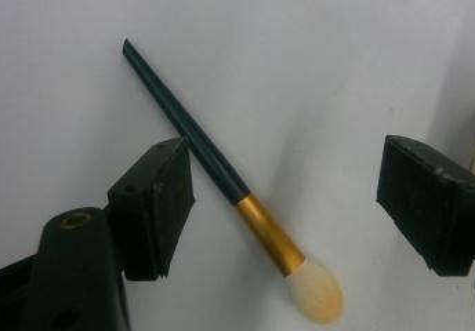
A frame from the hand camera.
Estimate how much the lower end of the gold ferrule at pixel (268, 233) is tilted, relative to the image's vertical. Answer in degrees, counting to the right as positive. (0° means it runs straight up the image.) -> 37
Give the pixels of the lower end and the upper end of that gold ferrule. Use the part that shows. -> (295, 268) and (243, 199)
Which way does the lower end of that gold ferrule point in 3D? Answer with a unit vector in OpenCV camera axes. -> (0.60, 0.80, -0.05)
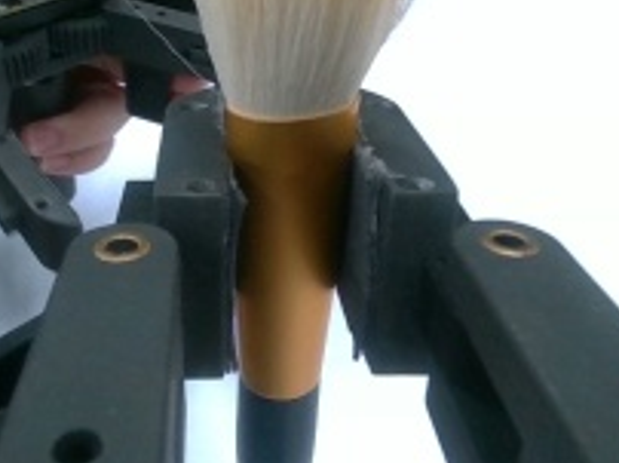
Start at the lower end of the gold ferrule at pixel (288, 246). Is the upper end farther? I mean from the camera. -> No.
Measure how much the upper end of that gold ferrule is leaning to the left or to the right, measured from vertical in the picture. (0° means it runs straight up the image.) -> Right by 3°.
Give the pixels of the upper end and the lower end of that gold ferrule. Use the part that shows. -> (296, 100) and (279, 398)
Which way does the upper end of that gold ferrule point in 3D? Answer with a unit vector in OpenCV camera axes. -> (0.06, -0.84, -0.54)
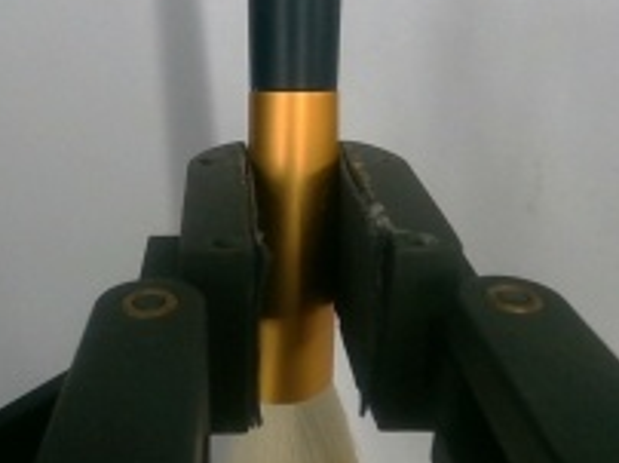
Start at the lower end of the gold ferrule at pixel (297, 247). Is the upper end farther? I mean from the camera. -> No.
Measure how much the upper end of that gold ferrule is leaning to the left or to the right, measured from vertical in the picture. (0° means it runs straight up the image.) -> 0°.
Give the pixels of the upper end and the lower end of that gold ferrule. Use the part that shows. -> (296, 92) and (298, 403)
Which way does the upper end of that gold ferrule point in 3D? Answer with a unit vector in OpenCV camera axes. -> (0.00, -0.96, -0.29)
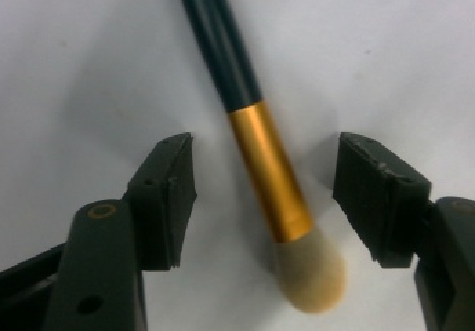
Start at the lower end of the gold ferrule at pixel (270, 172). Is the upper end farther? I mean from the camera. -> No.
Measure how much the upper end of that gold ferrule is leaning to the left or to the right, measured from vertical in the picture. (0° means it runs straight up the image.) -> Left by 20°.
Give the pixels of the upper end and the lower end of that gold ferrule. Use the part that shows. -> (246, 107) and (294, 239)
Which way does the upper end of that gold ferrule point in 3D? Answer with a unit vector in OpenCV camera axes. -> (-0.35, -0.90, -0.26)
